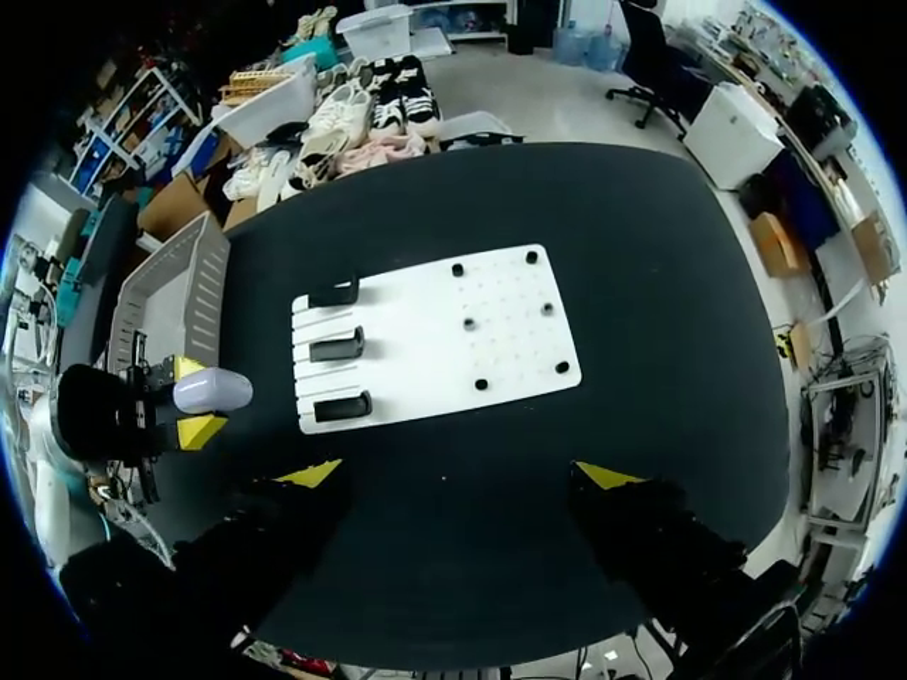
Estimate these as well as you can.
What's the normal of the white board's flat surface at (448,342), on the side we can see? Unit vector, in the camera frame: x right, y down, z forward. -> (-0.08, -0.24, -0.97)
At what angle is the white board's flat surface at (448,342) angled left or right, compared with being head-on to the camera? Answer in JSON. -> {"direction": "left", "degrees": 6}
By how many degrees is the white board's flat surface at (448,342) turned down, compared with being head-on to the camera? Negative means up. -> -13
